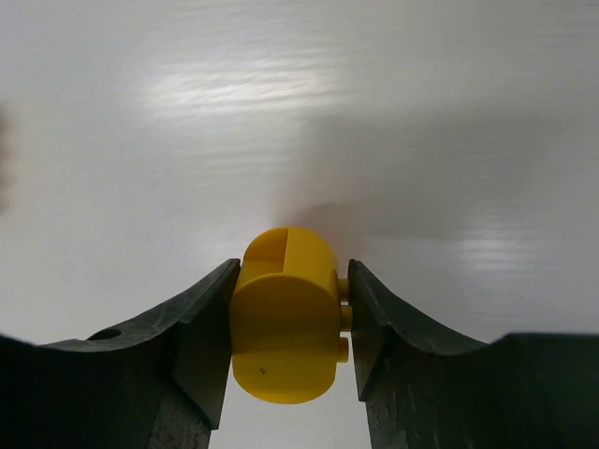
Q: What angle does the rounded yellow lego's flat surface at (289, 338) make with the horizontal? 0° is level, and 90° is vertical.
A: 9°
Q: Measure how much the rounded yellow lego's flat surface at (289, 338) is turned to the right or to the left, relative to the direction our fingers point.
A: Left by 2°
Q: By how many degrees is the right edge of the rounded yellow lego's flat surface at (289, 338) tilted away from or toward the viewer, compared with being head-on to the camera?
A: Toward by 6°
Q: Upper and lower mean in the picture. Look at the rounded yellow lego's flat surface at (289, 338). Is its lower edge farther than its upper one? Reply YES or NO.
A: YES
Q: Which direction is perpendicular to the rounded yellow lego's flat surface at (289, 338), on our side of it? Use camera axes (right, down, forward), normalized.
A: [-0.06, 0.44, -0.90]
